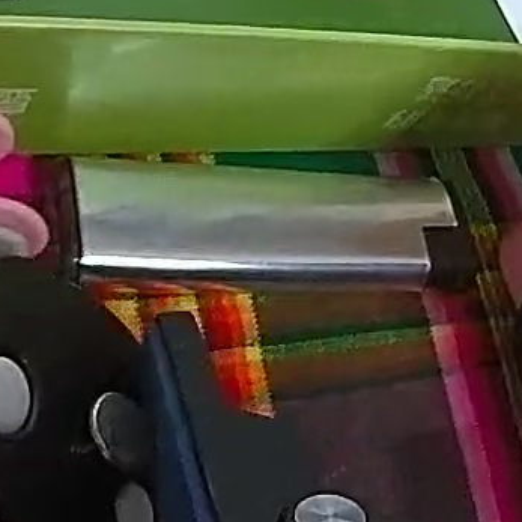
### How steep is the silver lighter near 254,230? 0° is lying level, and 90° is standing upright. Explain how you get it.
Ends: right 450,240; left 58,216
Axis, left to right (right, down, forward): x=0.89, y=0.05, z=0.46
Up: x=0.43, y=-0.43, z=-0.79
Result: 0 deg

